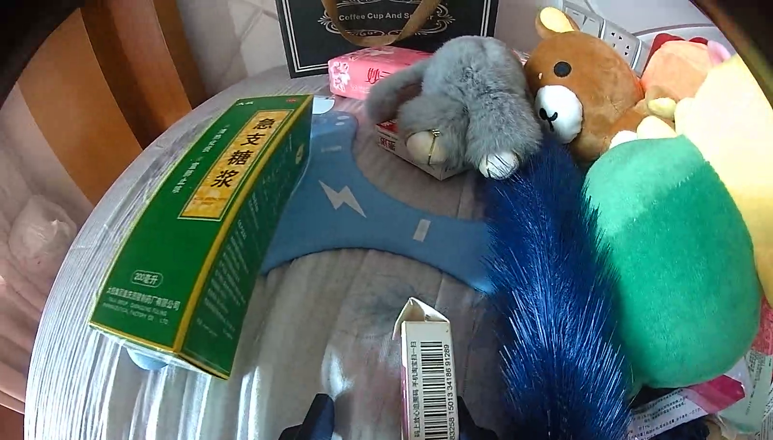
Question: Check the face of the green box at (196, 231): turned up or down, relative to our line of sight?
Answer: Up.

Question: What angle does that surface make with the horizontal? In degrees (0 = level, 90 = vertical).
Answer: 11°.

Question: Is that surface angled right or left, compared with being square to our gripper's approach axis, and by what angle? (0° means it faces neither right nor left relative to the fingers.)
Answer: 8° right.

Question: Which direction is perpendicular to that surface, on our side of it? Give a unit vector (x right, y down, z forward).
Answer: [0.13, -0.64, -0.76]

